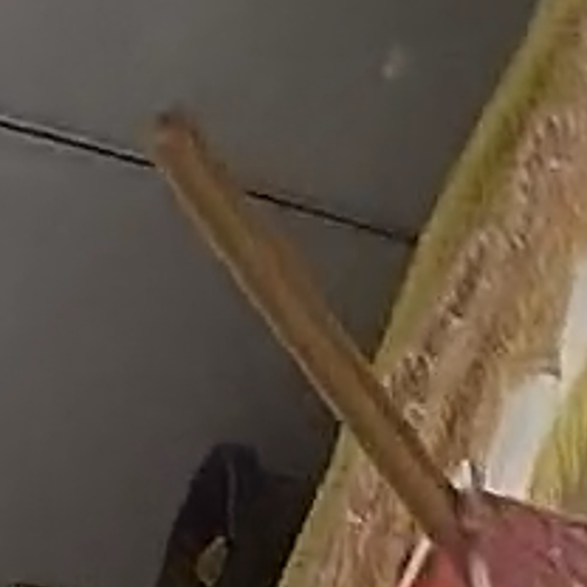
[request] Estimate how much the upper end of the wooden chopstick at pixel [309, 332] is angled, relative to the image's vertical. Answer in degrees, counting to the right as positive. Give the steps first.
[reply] Ends: upper [158, 120]; lower [464, 543]
Result: -36
